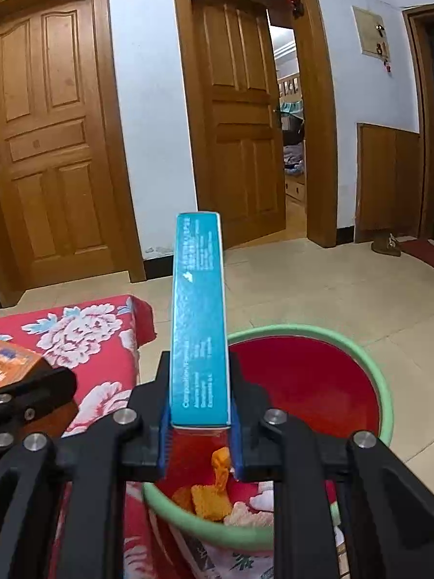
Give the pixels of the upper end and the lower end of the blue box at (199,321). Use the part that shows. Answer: (198,212) and (199,429)
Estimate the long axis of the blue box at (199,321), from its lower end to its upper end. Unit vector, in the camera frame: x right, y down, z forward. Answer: [-0.04, -0.86, 0.51]
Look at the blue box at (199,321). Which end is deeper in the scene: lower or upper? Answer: upper
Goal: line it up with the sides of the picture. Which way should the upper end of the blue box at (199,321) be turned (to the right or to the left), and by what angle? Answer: 0°
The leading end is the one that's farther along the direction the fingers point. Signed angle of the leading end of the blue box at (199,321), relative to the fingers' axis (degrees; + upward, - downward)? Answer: 44
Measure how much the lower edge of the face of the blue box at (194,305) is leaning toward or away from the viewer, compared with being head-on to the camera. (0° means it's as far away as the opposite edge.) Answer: toward by 27°
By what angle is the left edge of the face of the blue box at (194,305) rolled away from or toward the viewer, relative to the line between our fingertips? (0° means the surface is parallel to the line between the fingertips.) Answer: away by 1°
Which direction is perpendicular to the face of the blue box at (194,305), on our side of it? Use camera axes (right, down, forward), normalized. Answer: [0.04, -0.50, -0.86]
